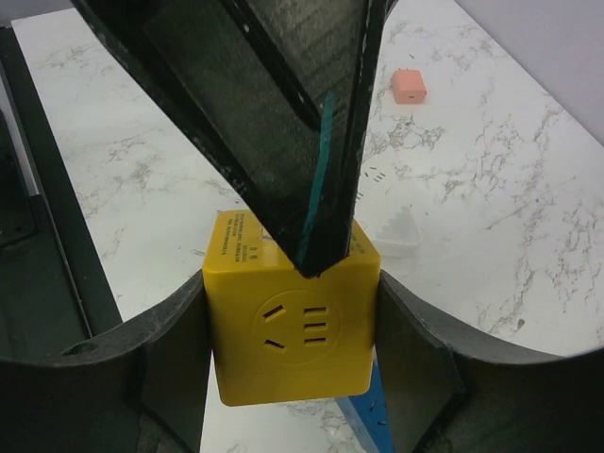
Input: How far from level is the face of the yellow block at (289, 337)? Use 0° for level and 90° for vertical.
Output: 46°
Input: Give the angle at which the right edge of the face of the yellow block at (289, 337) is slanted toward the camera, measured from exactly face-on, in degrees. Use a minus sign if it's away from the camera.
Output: -5
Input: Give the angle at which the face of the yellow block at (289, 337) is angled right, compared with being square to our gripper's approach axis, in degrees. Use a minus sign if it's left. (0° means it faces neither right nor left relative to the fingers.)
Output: 6
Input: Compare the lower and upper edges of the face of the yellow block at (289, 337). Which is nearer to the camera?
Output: the upper edge
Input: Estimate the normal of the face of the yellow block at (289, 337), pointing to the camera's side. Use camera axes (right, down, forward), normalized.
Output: [0.10, 0.35, -0.93]
